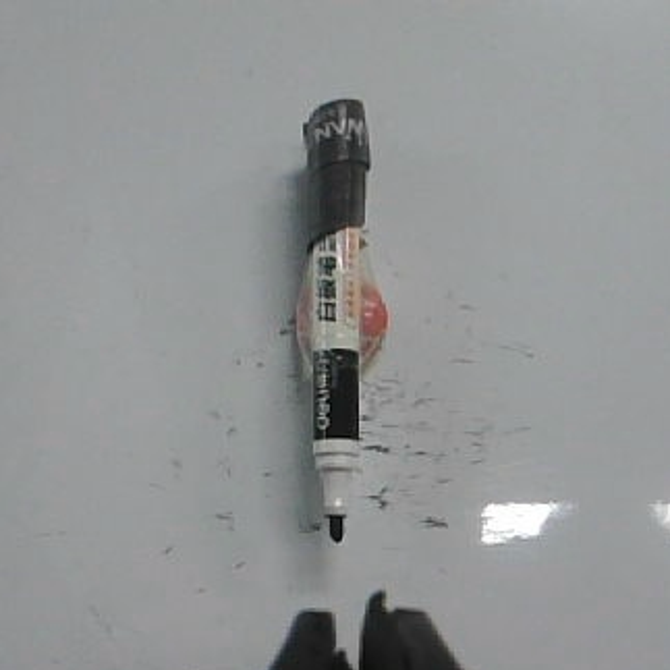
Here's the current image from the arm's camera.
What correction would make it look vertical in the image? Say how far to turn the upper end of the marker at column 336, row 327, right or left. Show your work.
Ends: upper column 337, row 100; lower column 335, row 540
Result: 0°.
